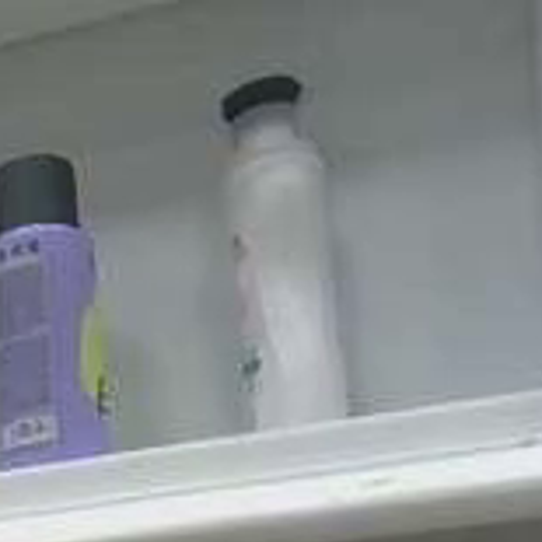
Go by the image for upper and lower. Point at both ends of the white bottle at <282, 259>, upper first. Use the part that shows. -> <262, 79> and <300, 425>
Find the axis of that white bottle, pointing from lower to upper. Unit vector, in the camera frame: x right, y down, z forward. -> (-0.15, -0.93, 0.34)
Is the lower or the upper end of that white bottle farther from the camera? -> upper
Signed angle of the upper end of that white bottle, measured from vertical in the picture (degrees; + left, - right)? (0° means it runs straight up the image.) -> 6
